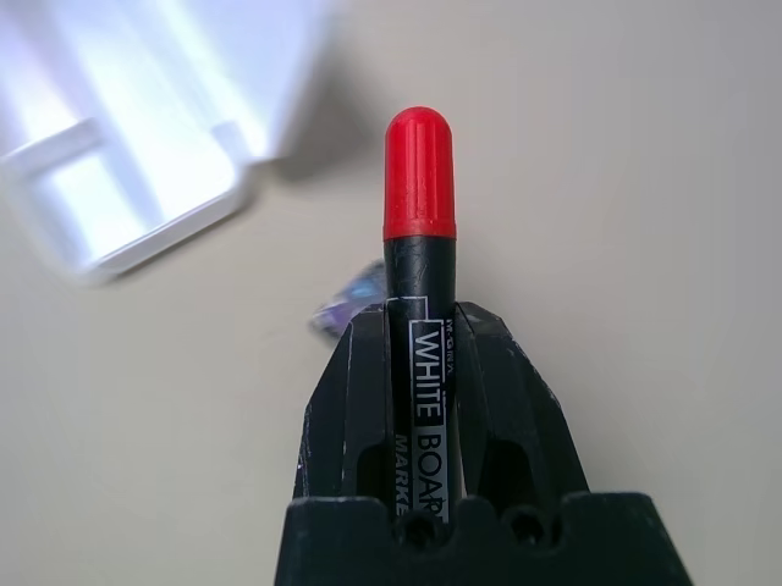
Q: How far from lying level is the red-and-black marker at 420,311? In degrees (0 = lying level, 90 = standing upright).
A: 3 deg
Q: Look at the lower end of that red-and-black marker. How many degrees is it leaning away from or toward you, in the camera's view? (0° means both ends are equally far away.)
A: toward me by 8 deg
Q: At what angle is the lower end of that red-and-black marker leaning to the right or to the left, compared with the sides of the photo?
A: to the right by 1 deg
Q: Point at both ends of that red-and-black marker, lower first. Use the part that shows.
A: 423,521 and 416,107
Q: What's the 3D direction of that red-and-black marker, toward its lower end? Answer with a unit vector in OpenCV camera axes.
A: x=0.01, y=0.99, z=-0.15
